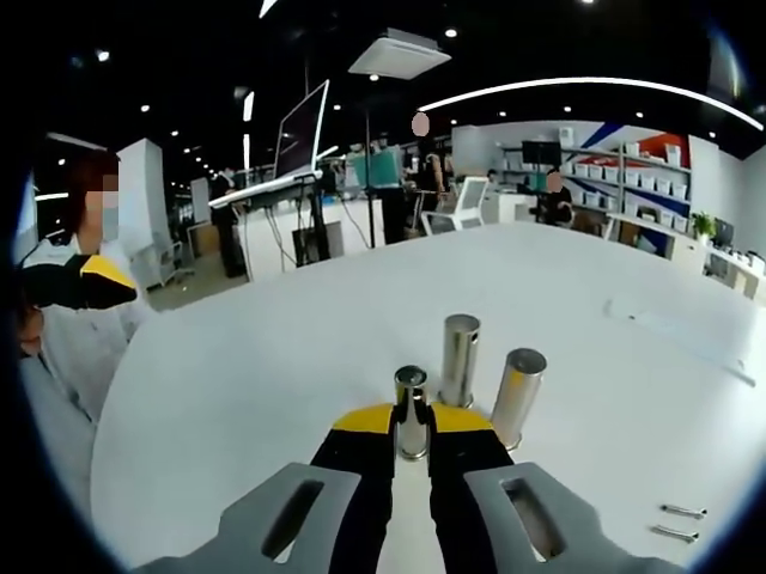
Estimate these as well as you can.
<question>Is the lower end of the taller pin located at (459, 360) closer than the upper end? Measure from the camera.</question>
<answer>no</answer>
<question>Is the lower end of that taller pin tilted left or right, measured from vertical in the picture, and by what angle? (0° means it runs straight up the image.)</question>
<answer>left by 7°</answer>
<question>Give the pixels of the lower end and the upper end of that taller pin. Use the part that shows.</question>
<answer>(452, 406) and (463, 314)</answer>
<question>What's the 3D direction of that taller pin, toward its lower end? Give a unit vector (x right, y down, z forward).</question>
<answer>(0.06, 0.93, 0.37)</answer>
